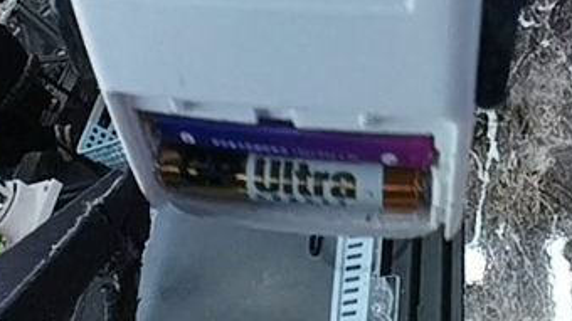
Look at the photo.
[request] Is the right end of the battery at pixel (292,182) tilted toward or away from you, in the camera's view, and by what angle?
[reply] 15 degrees toward
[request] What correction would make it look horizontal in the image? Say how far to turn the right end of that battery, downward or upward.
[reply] turn it 4 degrees up
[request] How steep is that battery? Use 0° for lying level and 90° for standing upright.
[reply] 31 degrees
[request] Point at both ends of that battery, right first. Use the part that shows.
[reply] (428,188) and (156,167)
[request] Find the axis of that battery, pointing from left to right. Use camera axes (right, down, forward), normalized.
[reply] [0.96, 0.06, -0.26]
